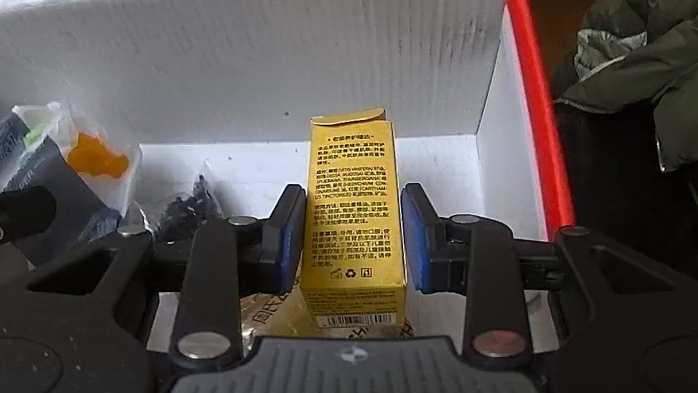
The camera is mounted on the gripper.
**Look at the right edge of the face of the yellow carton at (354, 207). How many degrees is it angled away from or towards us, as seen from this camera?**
Towards by 7 deg.

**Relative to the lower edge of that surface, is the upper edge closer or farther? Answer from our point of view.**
Farther.

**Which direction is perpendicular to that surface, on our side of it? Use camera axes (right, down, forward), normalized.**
x=-0.11, y=-0.63, z=-0.77

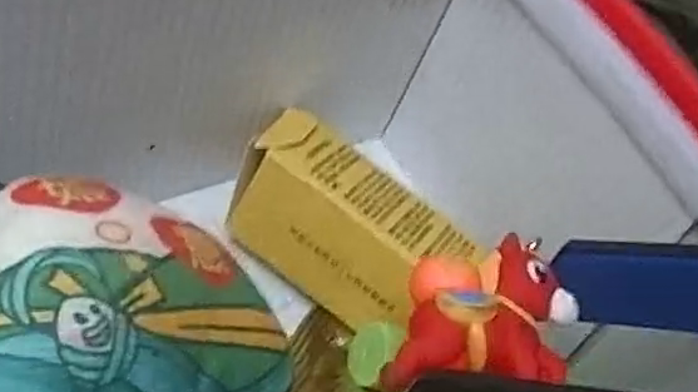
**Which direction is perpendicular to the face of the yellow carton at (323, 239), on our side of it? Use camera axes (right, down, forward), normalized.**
x=-0.41, y=0.34, z=-0.85

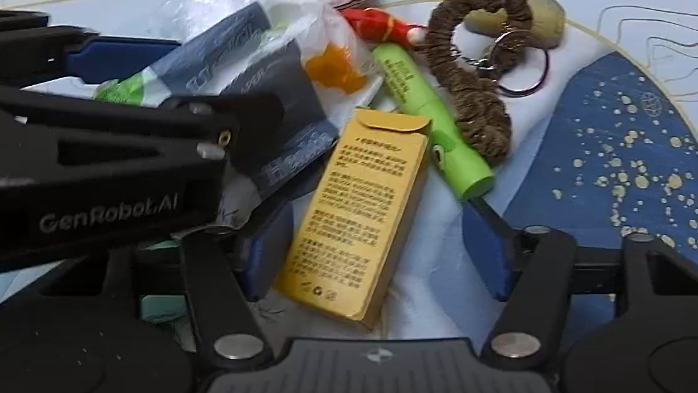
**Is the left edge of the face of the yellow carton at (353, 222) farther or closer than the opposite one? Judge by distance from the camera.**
Farther.

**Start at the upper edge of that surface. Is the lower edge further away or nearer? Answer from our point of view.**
Nearer.

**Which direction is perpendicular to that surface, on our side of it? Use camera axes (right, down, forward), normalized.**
x=-0.14, y=-0.36, z=-0.92

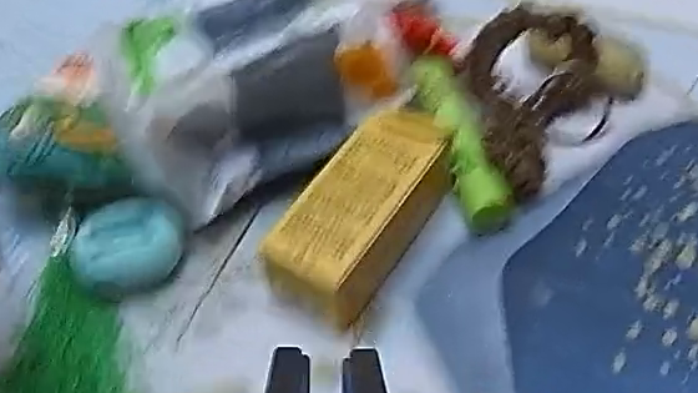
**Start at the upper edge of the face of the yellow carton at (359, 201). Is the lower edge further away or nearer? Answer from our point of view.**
Nearer.

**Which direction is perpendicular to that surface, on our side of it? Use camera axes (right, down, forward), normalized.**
x=-0.04, y=-0.61, z=-0.79

